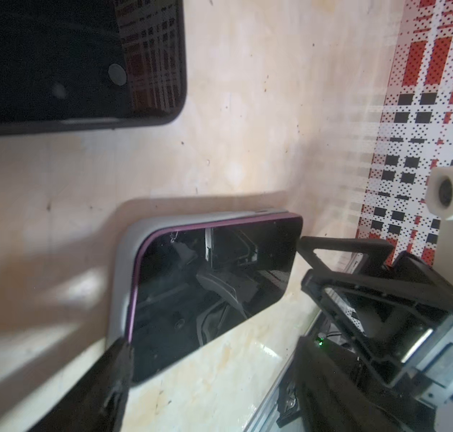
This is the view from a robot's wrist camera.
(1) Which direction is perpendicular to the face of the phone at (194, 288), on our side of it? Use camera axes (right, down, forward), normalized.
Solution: x=0.74, y=0.25, z=-0.62
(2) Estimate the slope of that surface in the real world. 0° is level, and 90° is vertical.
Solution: 4 deg.
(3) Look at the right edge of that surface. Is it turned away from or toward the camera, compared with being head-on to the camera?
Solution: Away.
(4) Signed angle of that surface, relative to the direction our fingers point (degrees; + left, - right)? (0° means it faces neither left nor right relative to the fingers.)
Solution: -44
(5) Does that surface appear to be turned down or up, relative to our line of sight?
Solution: Down.
